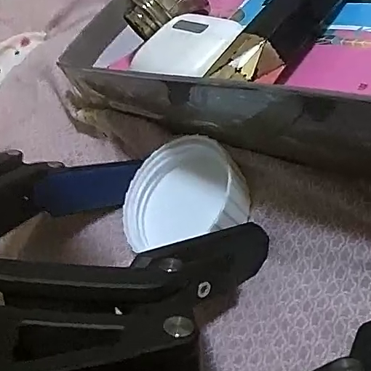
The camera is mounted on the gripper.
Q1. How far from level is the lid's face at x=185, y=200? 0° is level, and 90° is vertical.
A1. 6°

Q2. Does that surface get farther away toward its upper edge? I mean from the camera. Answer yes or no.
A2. Yes

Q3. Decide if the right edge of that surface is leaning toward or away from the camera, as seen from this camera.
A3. Toward

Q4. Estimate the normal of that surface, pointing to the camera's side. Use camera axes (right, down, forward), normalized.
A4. (-0.53, -0.44, -0.72)

